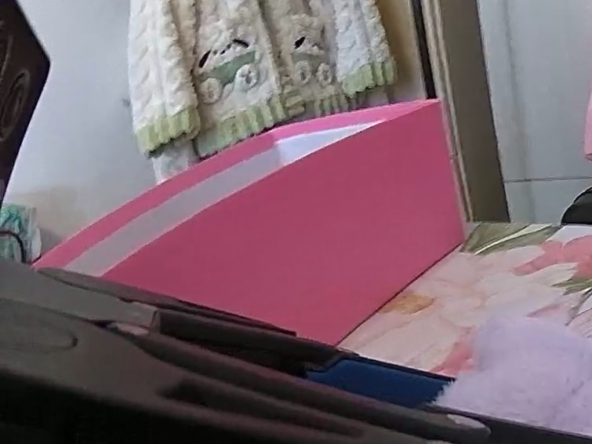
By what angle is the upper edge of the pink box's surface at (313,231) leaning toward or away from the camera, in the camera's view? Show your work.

Normal (right, down, forward): (0.63, -0.01, -0.78)
Result: 0 degrees.

